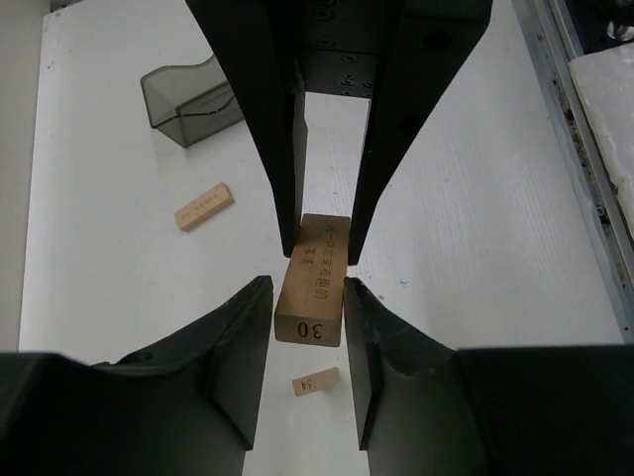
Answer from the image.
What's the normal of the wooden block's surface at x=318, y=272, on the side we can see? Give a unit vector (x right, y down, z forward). x=0.05, y=-0.84, z=-0.54
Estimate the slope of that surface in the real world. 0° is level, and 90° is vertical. 46°
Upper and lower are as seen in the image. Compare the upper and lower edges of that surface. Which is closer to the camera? the lower edge
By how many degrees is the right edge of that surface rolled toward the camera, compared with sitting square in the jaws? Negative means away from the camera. -4
